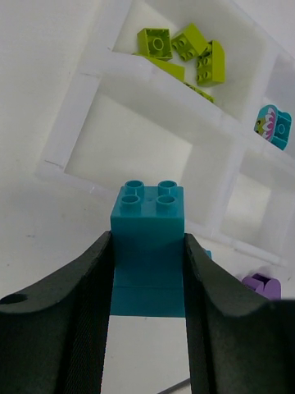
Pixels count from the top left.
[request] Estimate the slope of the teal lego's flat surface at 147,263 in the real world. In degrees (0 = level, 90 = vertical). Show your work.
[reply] Normal (right, down, forward): (-0.07, 0.45, -0.89)
Up: (0.47, 0.08, -0.88)
Result: 39°
